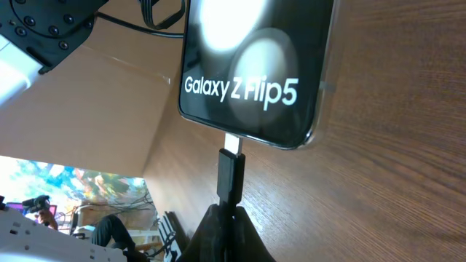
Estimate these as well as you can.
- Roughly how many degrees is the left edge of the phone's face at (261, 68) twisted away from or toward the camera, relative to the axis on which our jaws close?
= 47° away.
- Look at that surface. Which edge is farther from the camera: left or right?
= Left.
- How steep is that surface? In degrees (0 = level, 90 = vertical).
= 14°.
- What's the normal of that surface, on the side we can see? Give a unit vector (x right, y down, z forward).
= [-0.73, -0.03, -0.68]
